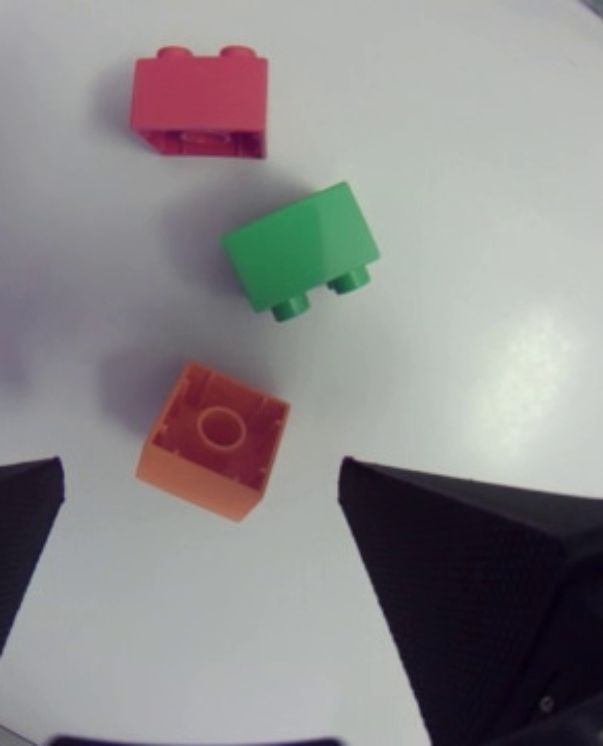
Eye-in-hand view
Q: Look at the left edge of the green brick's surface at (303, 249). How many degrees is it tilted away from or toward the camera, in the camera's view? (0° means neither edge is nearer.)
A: 4 degrees toward
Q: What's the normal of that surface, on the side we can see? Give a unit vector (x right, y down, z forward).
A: (0.07, 0.26, -0.96)
